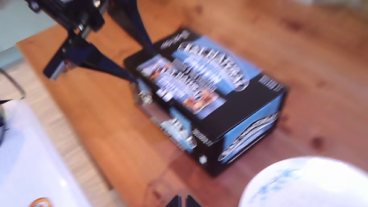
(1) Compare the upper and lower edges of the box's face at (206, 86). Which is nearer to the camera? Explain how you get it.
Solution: Normal (right, down, forward): [-0.07, -0.71, -0.70]
Result: the lower edge
